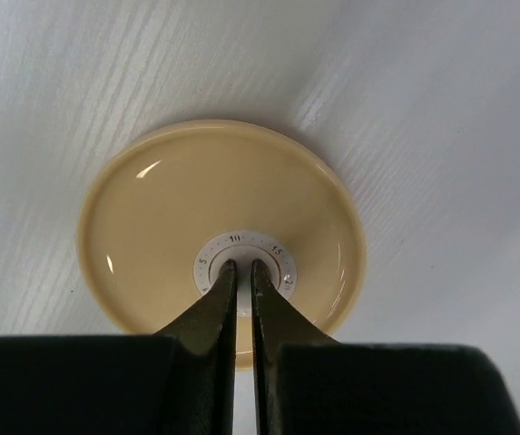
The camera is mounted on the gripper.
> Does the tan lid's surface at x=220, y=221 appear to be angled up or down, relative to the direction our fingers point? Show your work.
Normal (right, down, forward): (0.03, 0.42, -0.91)
Fingers: (-0.02, -0.76, 0.65)
Result: Up
